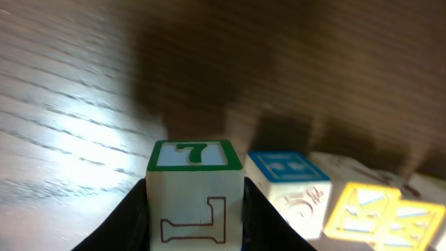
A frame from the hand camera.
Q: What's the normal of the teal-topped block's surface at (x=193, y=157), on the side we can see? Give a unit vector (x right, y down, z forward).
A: x=0.03, y=-0.95, z=-0.32
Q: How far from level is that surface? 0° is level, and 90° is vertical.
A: 88°
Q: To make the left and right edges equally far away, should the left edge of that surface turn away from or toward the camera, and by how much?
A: 0°
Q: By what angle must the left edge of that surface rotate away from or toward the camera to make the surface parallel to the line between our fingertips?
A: 0°
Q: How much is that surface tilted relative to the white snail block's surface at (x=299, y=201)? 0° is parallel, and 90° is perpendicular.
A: 89°
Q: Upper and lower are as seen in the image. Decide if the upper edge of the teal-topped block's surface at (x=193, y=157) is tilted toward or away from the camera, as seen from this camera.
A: Away from the camera
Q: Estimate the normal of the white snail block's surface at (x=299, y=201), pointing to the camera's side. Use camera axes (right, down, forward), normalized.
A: x=0.24, y=0.34, z=-0.91
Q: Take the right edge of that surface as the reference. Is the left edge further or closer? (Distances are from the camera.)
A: Closer
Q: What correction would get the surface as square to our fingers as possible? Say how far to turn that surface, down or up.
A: Turn it 9° down
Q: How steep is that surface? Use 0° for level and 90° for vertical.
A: 1°
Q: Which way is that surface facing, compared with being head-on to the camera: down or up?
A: Down
